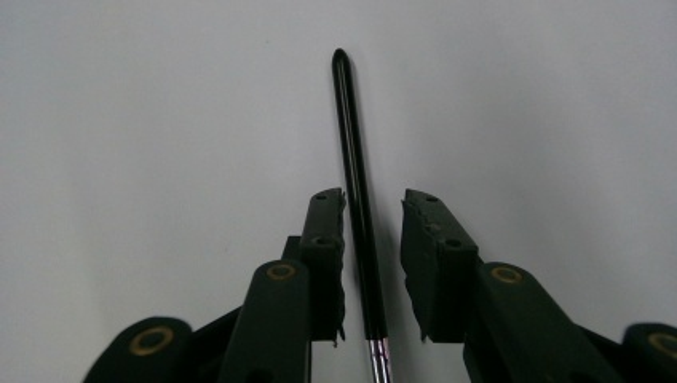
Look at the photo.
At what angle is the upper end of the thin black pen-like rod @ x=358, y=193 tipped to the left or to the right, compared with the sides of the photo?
8 degrees left
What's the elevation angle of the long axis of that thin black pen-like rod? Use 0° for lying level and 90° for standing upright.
0 degrees
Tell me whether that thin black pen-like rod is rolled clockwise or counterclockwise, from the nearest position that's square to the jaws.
CCW
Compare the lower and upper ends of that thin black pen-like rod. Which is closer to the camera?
lower
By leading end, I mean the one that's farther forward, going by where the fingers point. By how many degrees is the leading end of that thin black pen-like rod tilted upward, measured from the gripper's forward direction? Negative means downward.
62
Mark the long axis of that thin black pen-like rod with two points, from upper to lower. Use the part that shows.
x=338, y=50 and x=377, y=339
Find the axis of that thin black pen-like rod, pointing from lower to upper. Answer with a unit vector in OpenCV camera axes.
x=-0.12, y=-0.98, z=0.17
